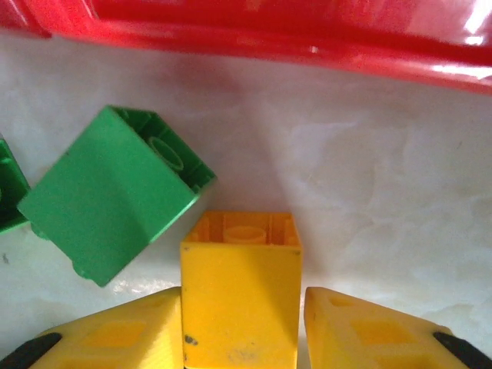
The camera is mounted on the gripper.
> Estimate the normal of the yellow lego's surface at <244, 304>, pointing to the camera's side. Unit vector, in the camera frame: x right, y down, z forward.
[-0.06, 0.12, -0.99]
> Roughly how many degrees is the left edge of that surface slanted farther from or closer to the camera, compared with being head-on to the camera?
4 degrees farther
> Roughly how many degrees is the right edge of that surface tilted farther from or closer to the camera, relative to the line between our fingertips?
3 degrees closer
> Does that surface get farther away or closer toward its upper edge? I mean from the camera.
closer
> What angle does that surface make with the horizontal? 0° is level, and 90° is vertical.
4 degrees
